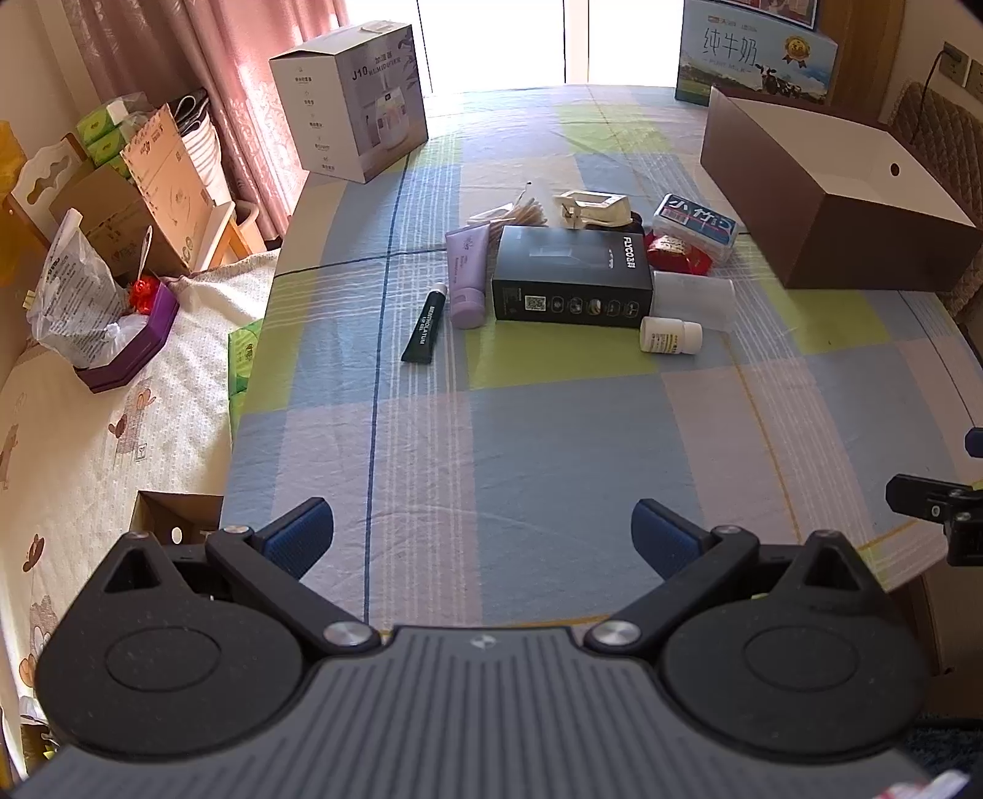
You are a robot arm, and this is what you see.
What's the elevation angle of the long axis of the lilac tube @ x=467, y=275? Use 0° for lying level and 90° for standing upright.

3°

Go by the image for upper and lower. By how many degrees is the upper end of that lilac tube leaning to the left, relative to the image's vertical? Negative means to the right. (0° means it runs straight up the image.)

-1

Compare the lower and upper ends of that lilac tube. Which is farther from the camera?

Upper

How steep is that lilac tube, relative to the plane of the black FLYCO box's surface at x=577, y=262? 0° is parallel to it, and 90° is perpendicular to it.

5°

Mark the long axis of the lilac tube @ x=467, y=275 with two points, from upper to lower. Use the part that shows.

x=467, y=222 and x=466, y=328

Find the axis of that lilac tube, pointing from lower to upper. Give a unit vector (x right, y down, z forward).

x=-0.02, y=-0.87, z=0.48

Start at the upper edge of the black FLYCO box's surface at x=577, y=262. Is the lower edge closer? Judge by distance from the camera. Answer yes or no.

Yes

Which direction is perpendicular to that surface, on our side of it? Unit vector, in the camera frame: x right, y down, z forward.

x=-0.07, y=-0.56, z=-0.82

